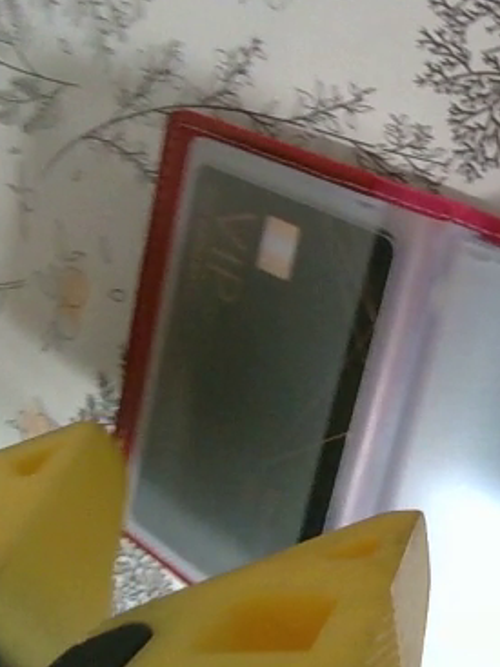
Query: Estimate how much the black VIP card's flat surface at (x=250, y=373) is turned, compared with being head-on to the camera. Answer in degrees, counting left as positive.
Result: 49
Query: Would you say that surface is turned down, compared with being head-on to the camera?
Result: yep
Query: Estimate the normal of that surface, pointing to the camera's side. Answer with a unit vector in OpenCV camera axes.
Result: (-0.74, 0.12, -0.66)
